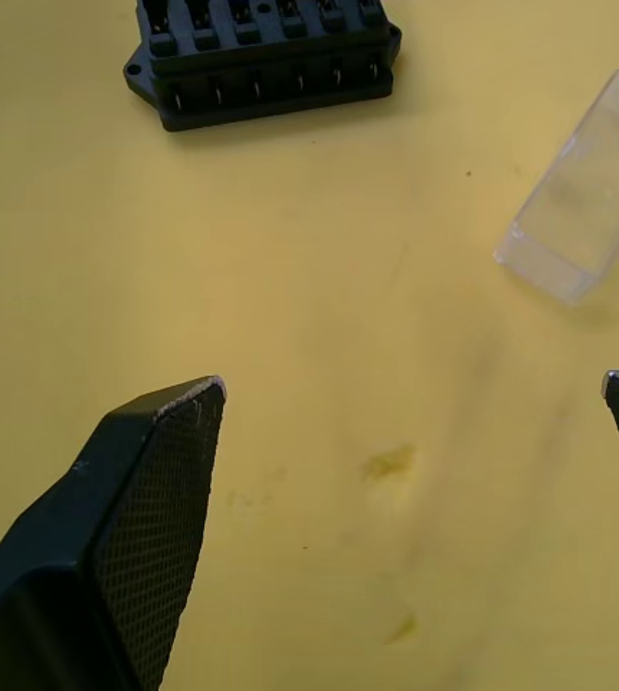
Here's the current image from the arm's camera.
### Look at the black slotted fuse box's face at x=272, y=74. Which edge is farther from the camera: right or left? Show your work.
Normal (right, down, forward): [0.22, 0.74, -0.64]
Result: right

